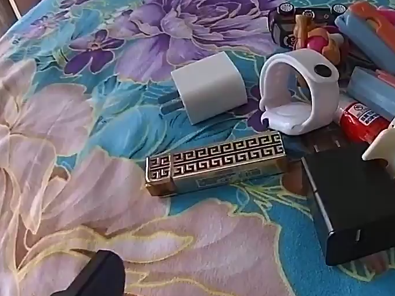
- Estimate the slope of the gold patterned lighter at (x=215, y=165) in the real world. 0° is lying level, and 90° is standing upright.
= 1°
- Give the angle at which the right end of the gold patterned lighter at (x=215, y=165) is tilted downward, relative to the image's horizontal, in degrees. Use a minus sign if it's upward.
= -13
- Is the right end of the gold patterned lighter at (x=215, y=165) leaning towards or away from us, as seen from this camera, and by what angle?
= towards us by 6°
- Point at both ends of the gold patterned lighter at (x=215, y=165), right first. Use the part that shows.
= (x=285, y=148) and (x=144, y=181)
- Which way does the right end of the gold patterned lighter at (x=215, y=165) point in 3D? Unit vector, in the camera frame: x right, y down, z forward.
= x=0.96, y=-0.23, z=-0.14
